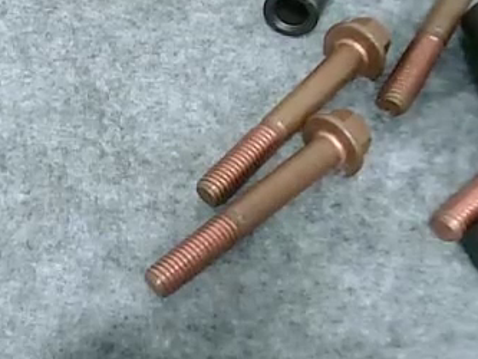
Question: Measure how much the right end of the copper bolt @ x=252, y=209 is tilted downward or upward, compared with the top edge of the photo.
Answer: up by 38 degrees

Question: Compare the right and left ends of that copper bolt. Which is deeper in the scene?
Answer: right

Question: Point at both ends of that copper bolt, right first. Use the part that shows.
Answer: x=364, y=120 and x=151, y=288

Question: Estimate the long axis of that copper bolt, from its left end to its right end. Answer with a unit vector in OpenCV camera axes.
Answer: x=0.72, y=-0.56, z=0.41

